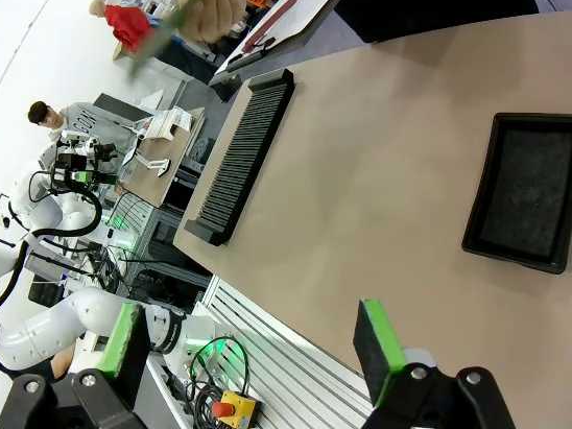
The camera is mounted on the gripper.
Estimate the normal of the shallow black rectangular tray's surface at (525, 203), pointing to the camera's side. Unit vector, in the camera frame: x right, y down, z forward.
[-0.72, -0.36, -0.59]
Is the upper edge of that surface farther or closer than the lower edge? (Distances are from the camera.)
farther
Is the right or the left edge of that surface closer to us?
right
